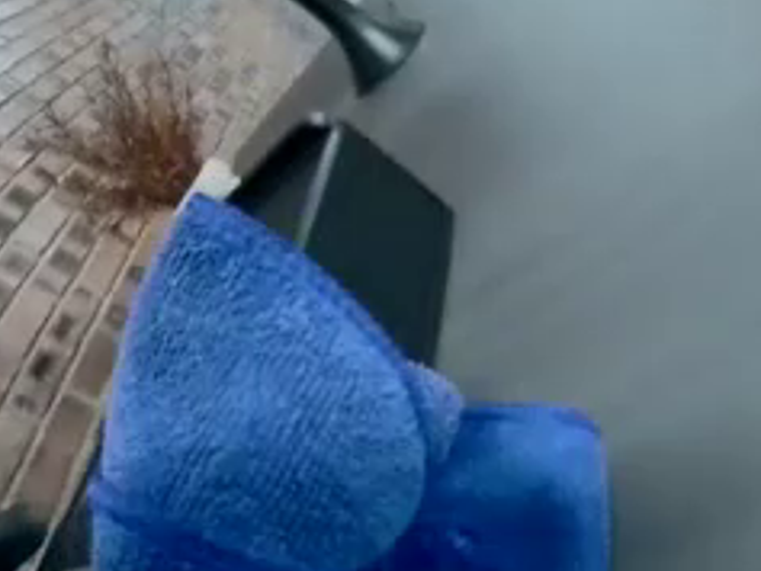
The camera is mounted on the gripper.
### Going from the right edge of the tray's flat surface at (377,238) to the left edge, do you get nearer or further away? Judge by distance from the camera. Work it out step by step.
Normal (right, down, forward): x=0.67, y=-0.29, z=-0.68
Result: Nearer.

